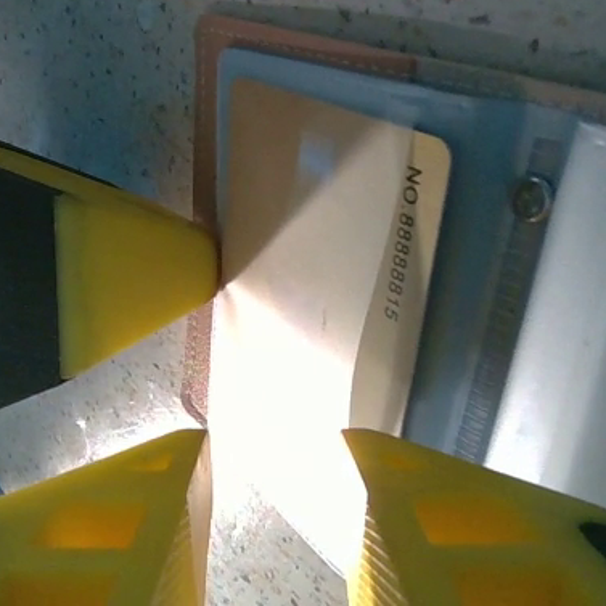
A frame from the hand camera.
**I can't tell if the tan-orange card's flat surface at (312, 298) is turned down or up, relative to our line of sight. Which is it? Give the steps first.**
Normal (right, down, forward): (-0.70, 0.30, -0.65)
Result: down

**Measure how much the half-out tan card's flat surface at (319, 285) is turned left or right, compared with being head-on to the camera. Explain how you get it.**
Normal (right, down, forward): (-0.70, 0.30, -0.65)
Result: left by 45°

